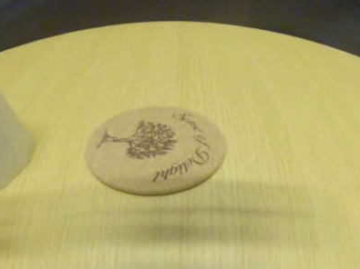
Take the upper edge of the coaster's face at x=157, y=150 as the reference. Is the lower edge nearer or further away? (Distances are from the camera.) nearer
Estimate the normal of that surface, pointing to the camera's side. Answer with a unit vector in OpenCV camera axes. (0.07, -0.71, -0.70)
